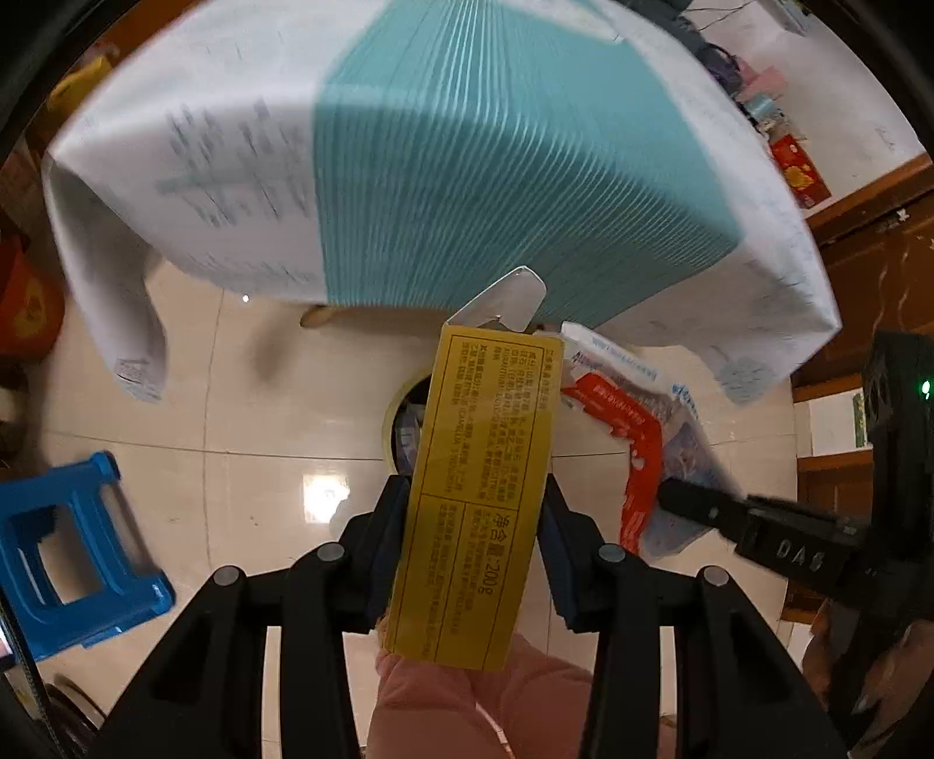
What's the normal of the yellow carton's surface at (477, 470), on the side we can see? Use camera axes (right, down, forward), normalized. (-0.07, -0.27, -0.96)
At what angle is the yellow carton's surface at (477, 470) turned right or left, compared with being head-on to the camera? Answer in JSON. {"direction": "left", "degrees": 2}
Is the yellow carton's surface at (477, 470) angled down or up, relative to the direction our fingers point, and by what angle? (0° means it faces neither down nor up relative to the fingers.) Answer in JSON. {"direction": "up", "degrees": 29}
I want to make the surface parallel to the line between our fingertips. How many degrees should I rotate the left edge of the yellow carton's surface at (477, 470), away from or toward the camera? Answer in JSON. {"turn": "toward", "degrees": 5}
